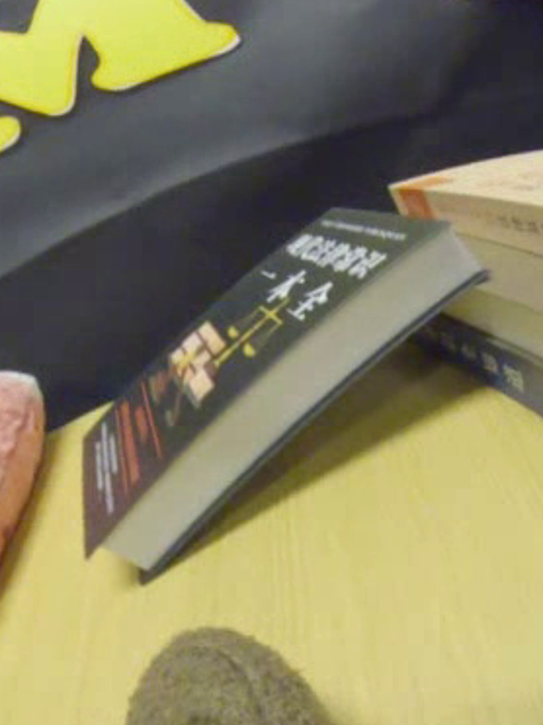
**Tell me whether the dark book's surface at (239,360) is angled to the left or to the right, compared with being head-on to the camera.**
Left.

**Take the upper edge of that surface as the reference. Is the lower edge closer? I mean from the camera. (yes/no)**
Yes.

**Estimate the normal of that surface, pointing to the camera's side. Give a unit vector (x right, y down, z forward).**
(-0.69, -0.59, -0.42)

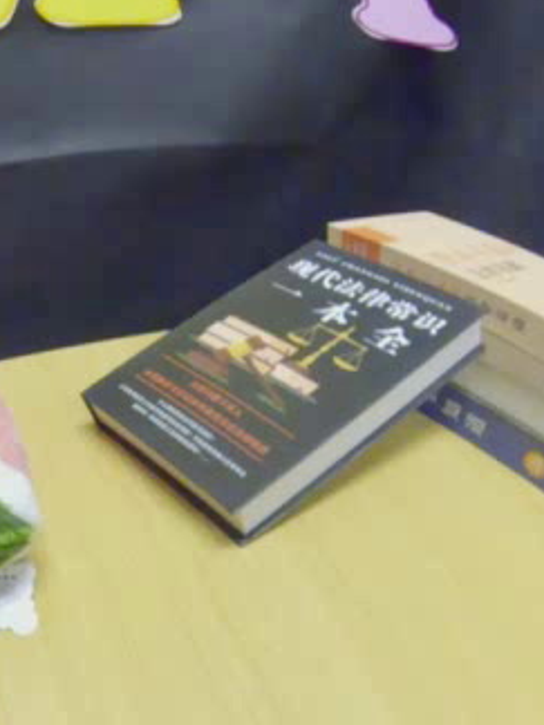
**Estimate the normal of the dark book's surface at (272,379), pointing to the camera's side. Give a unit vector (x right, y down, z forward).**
(-0.15, -0.70, -0.70)

